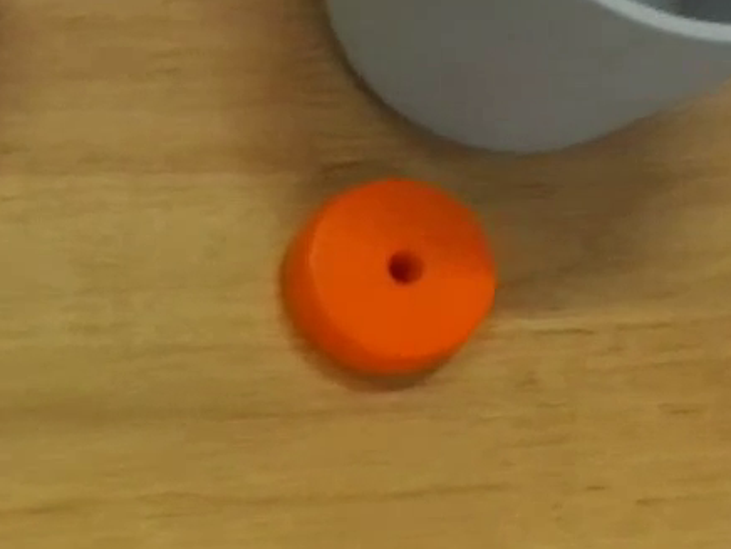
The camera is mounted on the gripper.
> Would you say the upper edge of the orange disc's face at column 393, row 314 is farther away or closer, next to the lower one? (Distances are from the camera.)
farther away
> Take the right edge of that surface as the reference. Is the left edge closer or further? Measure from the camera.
closer
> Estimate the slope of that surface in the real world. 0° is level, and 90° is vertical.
2 degrees
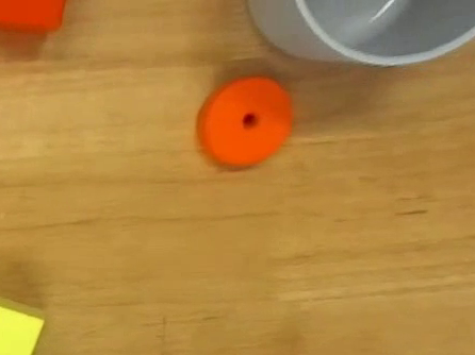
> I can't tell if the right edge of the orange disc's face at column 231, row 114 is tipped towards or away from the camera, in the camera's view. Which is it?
away
